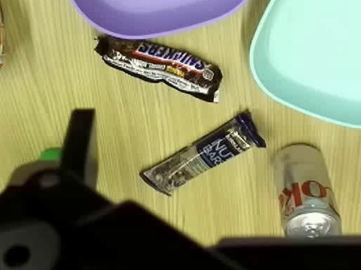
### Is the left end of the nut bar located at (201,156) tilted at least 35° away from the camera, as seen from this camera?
nope

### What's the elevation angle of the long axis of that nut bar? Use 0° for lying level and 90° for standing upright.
1°

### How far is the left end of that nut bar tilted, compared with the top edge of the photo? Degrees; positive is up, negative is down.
-31

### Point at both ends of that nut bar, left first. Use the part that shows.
(147,189) and (256,123)

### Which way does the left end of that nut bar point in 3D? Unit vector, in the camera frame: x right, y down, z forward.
[-0.76, 0.49, 0.43]

